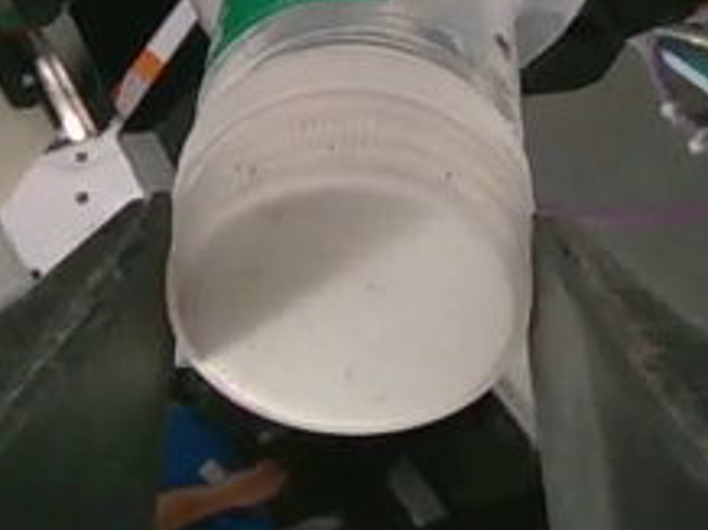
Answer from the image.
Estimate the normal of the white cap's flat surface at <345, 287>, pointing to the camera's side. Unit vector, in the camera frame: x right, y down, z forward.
(-0.04, 0.63, -0.78)
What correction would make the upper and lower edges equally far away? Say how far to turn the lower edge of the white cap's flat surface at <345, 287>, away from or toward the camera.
turn it 40 degrees toward the camera
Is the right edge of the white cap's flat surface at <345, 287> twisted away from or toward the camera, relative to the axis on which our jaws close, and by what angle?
2 degrees toward
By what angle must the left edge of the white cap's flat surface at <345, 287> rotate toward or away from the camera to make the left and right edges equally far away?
turn it 4 degrees toward the camera
